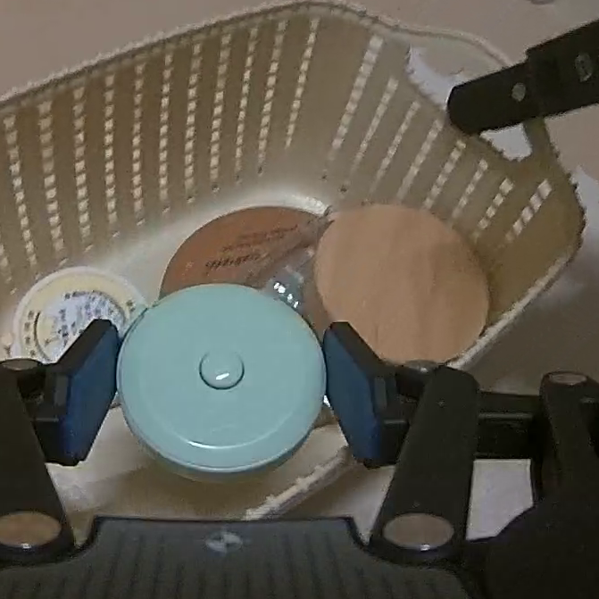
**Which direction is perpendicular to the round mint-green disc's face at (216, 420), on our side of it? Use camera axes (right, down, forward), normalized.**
[0.02, -0.51, -0.86]

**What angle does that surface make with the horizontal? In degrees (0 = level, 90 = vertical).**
11 degrees

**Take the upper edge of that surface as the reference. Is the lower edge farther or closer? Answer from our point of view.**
closer

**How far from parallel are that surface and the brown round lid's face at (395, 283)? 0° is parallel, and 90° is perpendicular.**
11 degrees

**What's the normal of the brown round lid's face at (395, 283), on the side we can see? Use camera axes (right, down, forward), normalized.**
[0.21, -0.51, -0.83]

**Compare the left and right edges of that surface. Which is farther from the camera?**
right

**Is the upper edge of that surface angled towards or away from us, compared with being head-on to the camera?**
away

